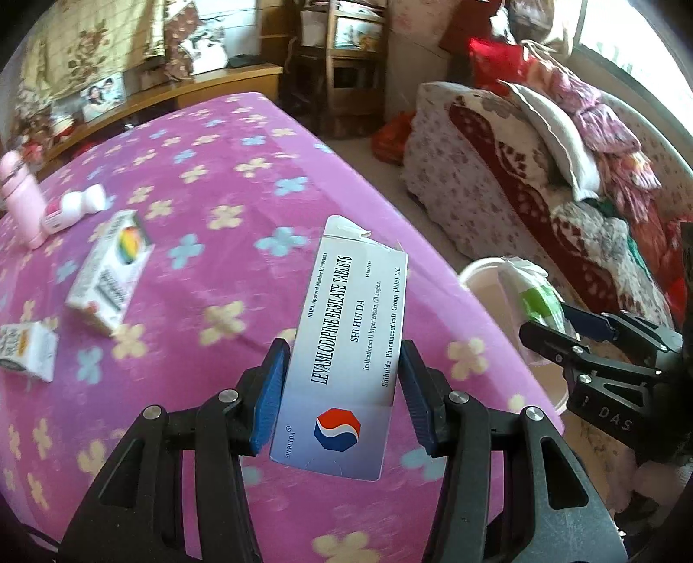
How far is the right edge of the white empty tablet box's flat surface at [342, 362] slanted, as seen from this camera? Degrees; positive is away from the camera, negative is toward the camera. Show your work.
Normal (right, down, forward): (0.08, -0.44, -0.89)
Result: 4

